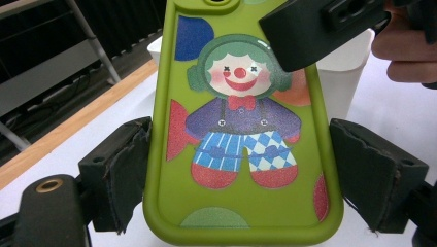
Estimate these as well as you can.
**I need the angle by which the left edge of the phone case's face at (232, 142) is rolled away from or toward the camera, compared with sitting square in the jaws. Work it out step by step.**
Normal (right, down, forward): (0.01, -0.37, -0.93)
Line between the fingertips: (1.00, 0.00, 0.00)
Result: 0°

